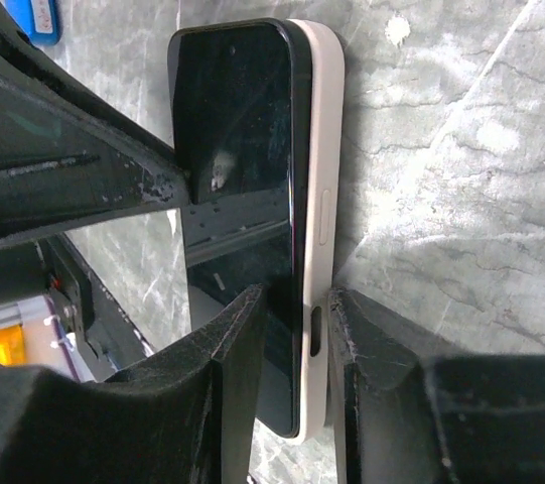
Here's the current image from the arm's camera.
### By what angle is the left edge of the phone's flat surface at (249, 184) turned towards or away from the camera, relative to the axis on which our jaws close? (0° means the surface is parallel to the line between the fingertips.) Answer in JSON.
{"direction": "away", "degrees": 45}

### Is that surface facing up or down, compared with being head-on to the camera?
Down

